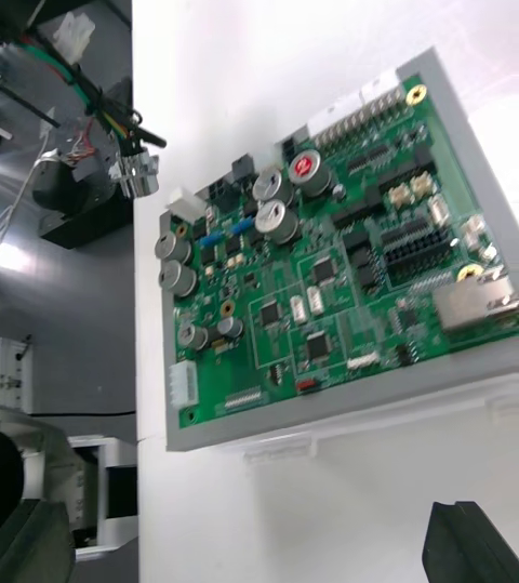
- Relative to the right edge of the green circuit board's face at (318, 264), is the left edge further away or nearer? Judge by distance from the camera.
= further away
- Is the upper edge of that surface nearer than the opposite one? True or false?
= false
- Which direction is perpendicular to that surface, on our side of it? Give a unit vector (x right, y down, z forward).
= x=-0.56, y=-0.31, z=-0.77
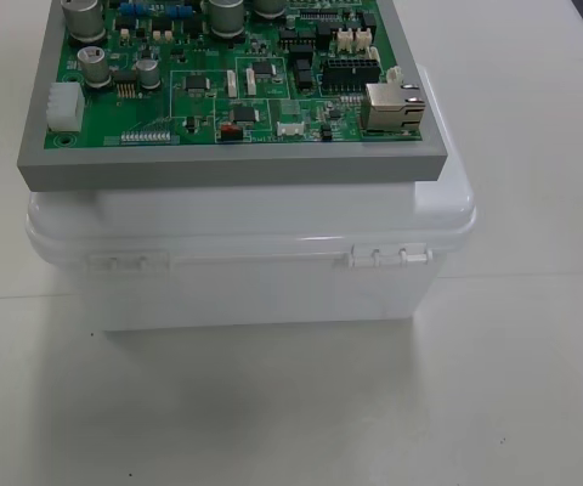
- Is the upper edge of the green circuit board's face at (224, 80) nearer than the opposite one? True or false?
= false
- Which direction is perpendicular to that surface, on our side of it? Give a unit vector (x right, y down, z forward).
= x=0.07, y=-0.66, z=-0.75
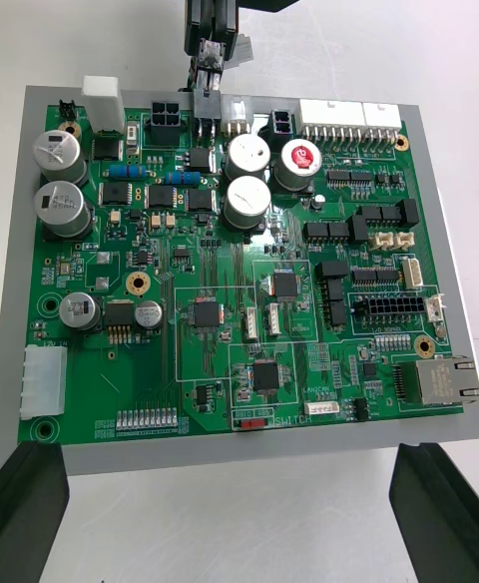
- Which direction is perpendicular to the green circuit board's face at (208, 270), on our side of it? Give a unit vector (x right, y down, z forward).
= x=0.16, y=-0.21, z=-0.97
